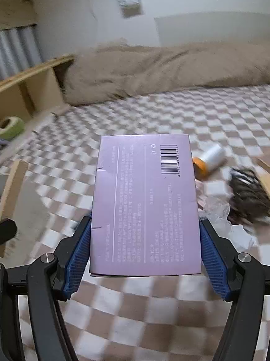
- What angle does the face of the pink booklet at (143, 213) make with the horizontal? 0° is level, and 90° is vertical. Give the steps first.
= Normal (right, down, forward): [-0.09, -0.40, -0.91]
Up: [-0.26, -0.73, -0.63]
Result: 27°
